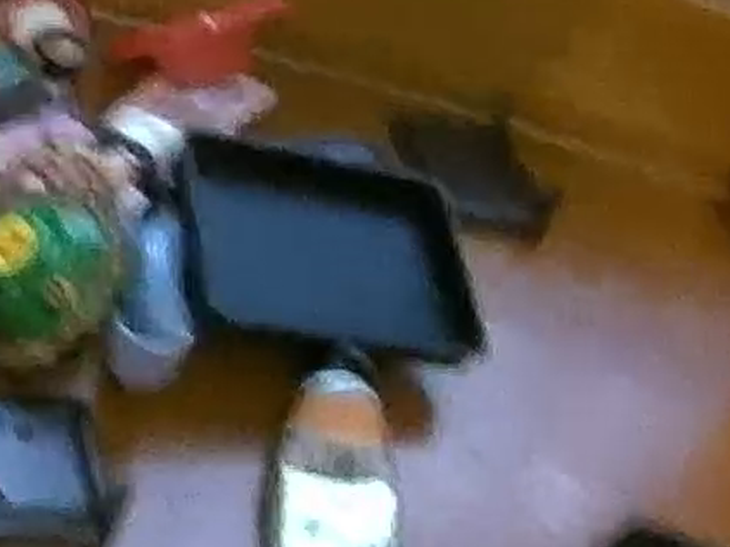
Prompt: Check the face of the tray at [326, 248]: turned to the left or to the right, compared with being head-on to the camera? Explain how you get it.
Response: Normal (right, down, forward): [0.55, -0.53, -0.64]
Result: To the right

